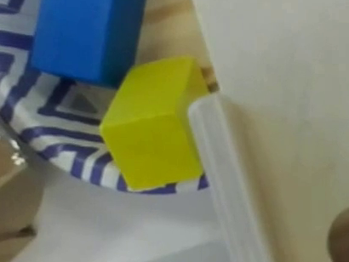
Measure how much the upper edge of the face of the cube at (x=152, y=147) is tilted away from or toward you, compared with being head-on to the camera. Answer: Toward me by 23°.
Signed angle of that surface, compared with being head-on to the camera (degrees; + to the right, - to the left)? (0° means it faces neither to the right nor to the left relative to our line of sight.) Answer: -14
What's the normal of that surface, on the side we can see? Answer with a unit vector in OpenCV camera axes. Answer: (-0.20, 0.36, -0.91)
